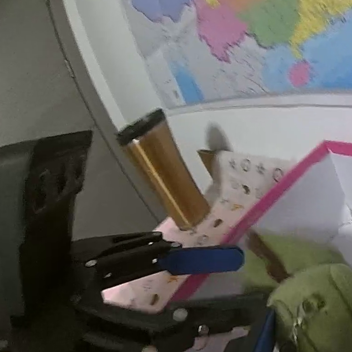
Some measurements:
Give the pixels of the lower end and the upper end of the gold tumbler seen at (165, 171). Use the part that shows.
(199, 223) and (135, 119)
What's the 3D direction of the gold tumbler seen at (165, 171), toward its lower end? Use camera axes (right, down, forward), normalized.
(0.50, 0.77, 0.38)
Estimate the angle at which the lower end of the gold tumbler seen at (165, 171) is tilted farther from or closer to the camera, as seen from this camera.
Farther by 22 deg
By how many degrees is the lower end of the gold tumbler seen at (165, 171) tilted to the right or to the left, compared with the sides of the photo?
Right by 31 deg
